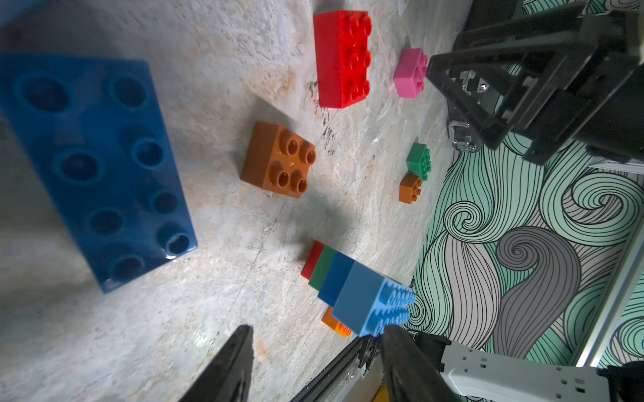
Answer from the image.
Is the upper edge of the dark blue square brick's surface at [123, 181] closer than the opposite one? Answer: Yes
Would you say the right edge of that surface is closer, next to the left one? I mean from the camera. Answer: No
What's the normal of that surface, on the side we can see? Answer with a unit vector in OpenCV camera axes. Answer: x=0.77, y=0.30, z=-0.56
